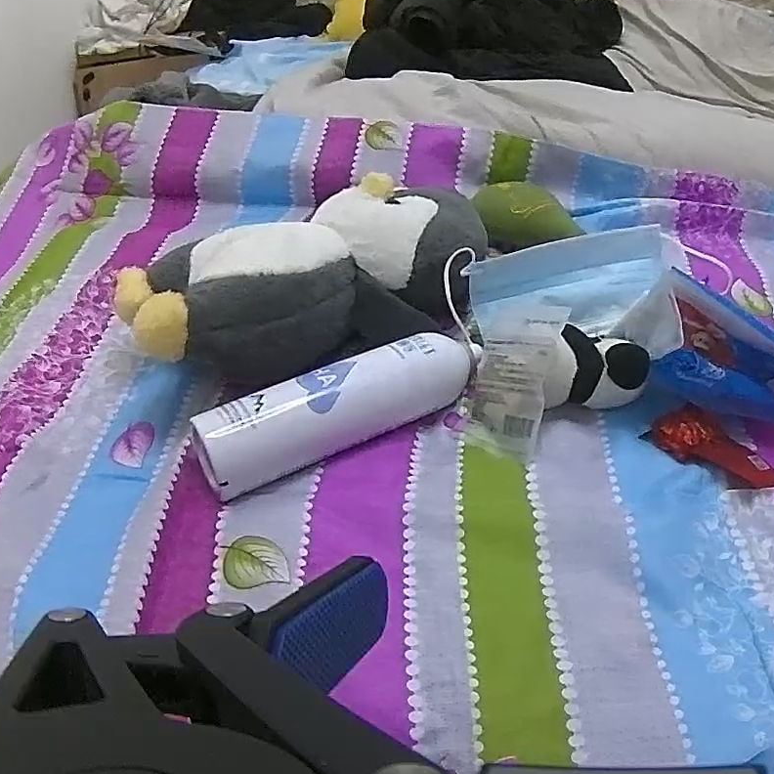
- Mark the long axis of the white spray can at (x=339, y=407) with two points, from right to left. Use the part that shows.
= (x=479, y=351) and (x=201, y=465)
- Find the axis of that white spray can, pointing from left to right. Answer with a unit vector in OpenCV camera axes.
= (0.84, -0.33, 0.43)
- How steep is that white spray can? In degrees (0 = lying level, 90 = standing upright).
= 4°
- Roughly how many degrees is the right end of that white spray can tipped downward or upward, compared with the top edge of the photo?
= 22° upward
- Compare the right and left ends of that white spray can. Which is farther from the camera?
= the right end
